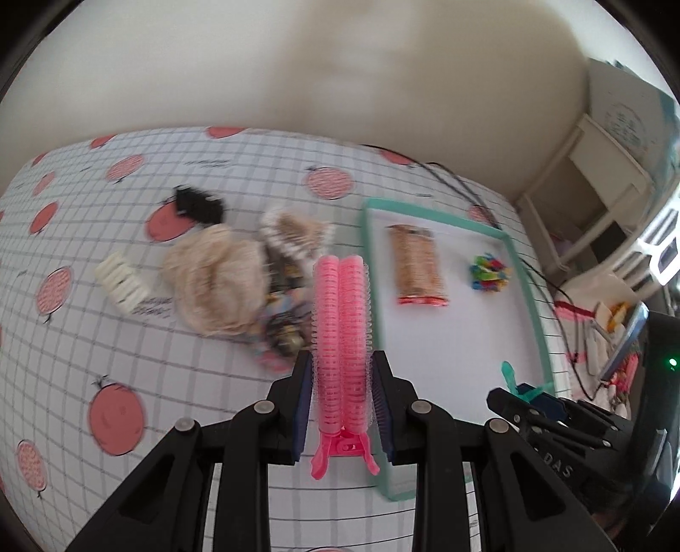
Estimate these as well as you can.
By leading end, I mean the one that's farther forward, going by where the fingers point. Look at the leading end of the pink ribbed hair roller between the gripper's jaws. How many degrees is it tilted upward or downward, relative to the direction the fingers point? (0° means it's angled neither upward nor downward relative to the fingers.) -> up by 62 degrees
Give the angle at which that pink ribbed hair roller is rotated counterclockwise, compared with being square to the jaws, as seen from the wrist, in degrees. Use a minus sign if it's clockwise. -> 2
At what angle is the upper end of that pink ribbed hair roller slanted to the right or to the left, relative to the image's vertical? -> left by 1 degree
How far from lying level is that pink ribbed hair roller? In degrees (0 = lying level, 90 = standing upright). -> 15 degrees
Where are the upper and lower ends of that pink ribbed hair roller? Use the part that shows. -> (338, 255) and (344, 479)
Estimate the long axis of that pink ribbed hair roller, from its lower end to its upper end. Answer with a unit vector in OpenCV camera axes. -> x=-0.02, y=-0.96, z=0.27
